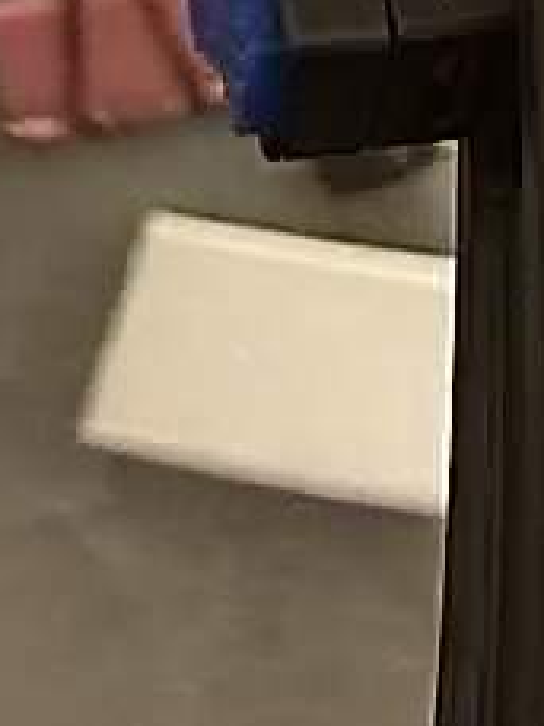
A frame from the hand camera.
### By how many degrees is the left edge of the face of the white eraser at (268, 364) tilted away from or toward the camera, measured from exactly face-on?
away by 5 degrees

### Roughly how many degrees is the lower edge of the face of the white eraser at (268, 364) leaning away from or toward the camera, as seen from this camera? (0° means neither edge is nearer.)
0 degrees

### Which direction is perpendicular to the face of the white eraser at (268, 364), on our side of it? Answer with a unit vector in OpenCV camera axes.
x=-0.08, y=0.01, z=-1.00

